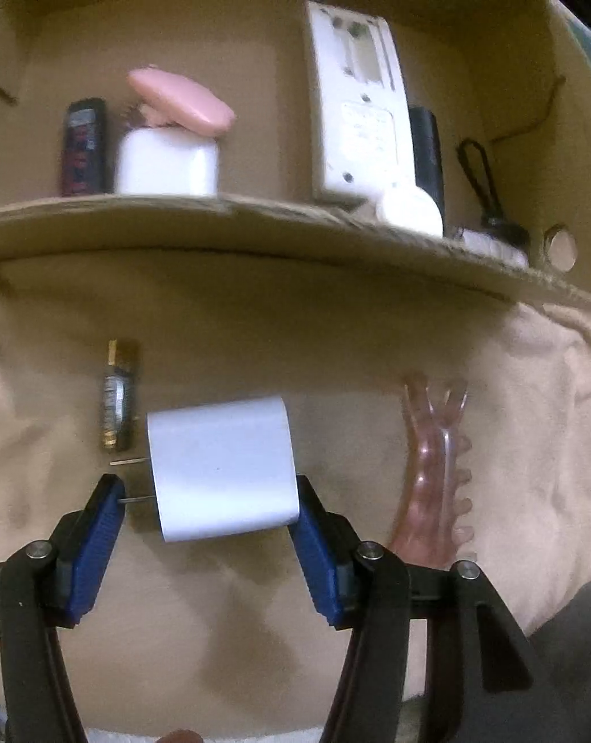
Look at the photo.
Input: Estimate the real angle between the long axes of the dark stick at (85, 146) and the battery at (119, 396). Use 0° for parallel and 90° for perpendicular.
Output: 11°.
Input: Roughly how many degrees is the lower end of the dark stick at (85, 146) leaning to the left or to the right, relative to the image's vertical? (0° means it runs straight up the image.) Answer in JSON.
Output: {"direction": "left", "degrees": 5}
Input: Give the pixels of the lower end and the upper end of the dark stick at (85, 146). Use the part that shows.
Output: (81, 196) and (90, 98)
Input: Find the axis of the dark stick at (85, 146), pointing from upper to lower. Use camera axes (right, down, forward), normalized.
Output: x=0.05, y=1.00, z=0.03
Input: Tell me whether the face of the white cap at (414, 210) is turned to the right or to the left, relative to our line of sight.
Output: Right.
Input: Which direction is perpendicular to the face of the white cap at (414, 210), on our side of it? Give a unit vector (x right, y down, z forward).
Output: x=0.22, y=0.16, z=-0.96
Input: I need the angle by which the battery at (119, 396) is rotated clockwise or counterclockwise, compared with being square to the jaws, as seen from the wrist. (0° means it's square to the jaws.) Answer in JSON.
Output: {"direction": "CW", "degrees": 3}
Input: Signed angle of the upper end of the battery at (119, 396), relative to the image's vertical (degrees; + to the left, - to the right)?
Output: -4
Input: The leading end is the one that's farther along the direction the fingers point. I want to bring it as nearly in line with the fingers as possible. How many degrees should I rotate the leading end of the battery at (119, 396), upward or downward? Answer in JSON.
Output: {"turn": "down", "degrees": 70}
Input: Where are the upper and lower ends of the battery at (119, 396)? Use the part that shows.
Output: (124, 339) and (116, 453)
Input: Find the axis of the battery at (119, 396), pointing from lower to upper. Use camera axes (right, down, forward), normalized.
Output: x=0.03, y=-0.99, z=0.14
